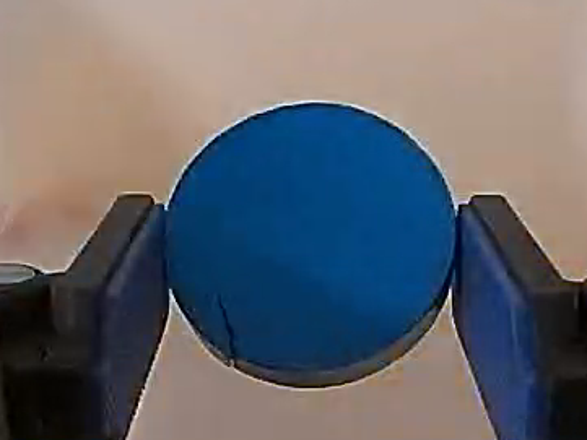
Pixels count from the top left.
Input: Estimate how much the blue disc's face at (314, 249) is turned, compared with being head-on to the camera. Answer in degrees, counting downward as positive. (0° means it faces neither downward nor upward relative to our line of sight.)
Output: -1
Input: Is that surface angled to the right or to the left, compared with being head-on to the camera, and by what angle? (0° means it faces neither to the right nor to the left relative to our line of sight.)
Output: 2 deg left.
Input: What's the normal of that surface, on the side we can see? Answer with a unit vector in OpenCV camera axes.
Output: (-0.06, -0.05, -1.00)
